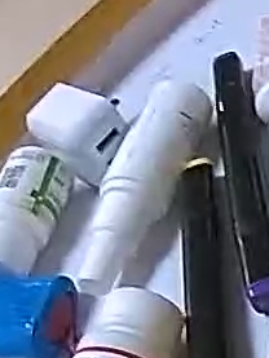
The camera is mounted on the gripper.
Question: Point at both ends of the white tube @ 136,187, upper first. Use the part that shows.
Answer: 192,84 and 85,293

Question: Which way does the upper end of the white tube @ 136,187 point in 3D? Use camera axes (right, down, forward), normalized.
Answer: [0.41, -0.81, 0.41]

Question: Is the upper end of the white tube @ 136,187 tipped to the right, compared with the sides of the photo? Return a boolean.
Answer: True

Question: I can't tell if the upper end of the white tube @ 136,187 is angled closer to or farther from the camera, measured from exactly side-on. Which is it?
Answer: Farther

